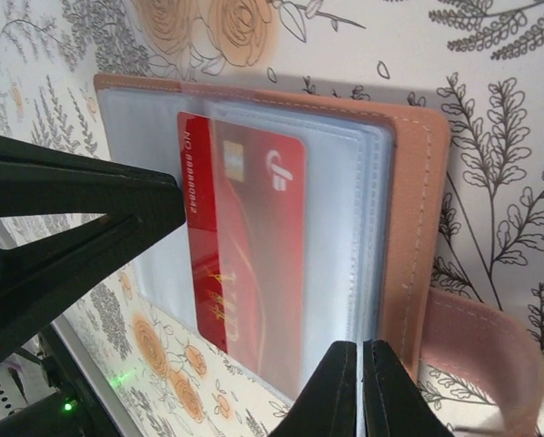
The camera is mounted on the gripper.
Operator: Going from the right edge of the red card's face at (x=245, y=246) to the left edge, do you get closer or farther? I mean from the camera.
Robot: farther
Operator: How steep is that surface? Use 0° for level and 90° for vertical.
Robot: 3 deg
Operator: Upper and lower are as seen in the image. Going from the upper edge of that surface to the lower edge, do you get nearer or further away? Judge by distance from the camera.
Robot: further away
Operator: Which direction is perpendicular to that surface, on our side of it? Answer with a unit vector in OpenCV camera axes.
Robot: [-0.72, 0.26, -0.64]
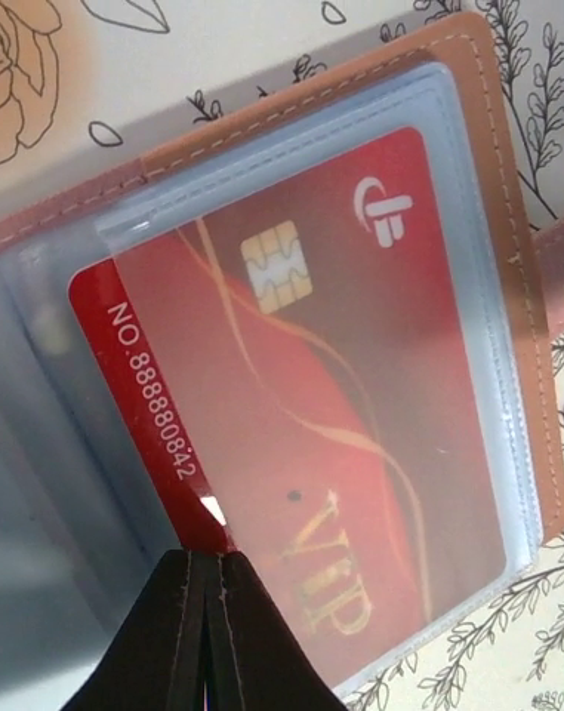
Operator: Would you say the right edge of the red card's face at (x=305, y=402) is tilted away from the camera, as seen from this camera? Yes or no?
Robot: yes
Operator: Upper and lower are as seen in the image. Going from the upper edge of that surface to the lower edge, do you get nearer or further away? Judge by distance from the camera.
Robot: further away
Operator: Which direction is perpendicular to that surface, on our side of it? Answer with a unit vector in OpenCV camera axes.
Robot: [0.48, 0.24, -0.84]
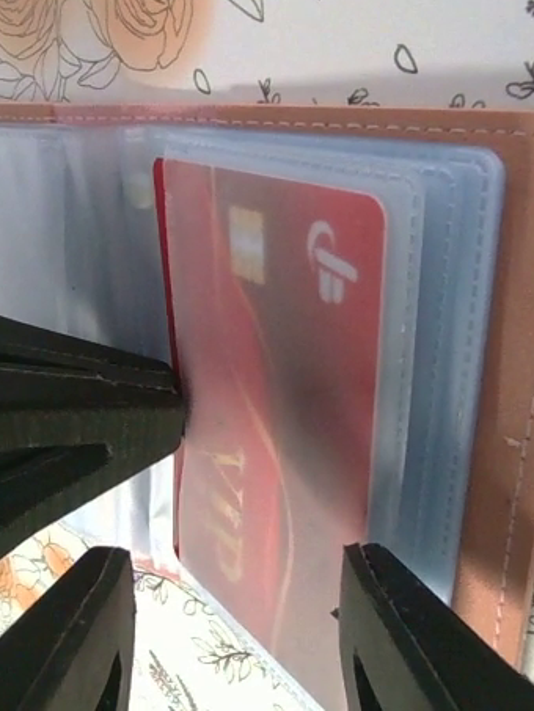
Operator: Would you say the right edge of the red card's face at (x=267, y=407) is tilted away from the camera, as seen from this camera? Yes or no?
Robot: no
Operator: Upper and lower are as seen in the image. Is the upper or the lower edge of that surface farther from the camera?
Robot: the lower edge
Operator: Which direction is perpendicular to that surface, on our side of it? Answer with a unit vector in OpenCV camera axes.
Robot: [-0.72, 0.27, -0.64]
